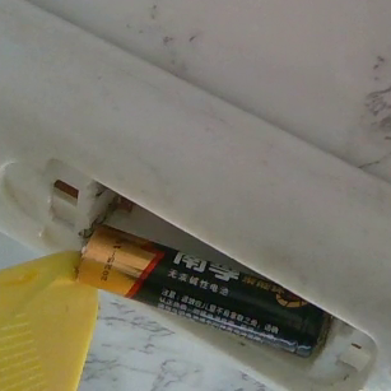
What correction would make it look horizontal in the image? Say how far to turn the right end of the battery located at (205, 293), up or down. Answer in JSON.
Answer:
{"turn": "up", "degrees": 19}
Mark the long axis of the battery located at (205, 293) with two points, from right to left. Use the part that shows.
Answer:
(326, 335) and (83, 250)
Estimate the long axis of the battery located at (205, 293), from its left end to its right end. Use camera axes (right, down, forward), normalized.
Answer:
(0.93, 0.32, -0.21)
